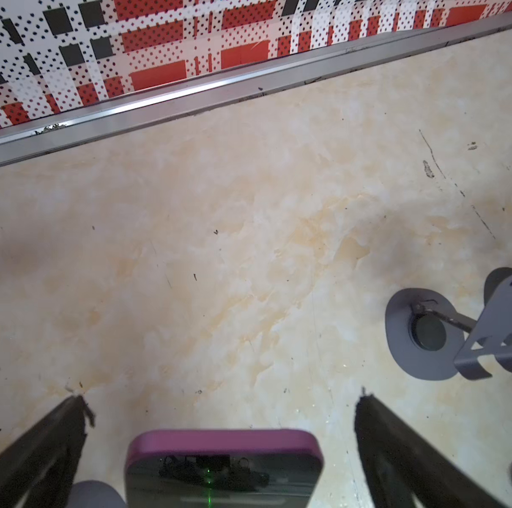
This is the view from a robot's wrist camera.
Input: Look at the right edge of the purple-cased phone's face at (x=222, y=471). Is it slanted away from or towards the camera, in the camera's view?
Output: Away.
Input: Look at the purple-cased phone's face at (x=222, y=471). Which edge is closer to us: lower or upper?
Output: Upper.
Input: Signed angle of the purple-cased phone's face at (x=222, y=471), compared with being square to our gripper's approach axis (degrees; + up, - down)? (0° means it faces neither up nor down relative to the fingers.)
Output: -1
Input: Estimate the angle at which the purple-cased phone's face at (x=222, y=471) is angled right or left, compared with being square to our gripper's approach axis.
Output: Right by 4°.
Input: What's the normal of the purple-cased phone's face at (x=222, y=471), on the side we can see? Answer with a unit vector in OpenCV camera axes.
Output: (0.19, 0.47, -0.86)
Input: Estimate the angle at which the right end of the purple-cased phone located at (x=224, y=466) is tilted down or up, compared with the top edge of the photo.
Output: Down by 1°.
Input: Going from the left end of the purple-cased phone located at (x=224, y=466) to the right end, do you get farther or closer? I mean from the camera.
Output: Farther.
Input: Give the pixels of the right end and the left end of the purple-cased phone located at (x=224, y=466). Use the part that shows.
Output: (x=324, y=467) and (x=125, y=465)
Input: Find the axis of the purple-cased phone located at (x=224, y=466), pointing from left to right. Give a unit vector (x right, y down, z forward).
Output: (0.96, 0.11, 0.27)
